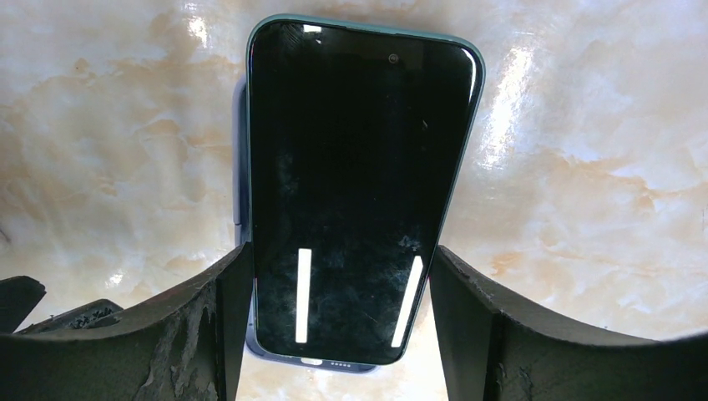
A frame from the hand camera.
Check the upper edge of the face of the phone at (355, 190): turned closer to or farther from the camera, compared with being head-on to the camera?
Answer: closer to the camera
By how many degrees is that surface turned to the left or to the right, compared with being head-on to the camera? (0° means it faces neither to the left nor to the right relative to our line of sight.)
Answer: 5 deg to the left
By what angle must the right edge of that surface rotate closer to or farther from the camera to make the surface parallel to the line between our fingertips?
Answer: turn it 5 deg farther from the camera
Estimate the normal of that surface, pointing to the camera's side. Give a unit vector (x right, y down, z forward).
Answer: x=-0.08, y=0.47, z=-0.88
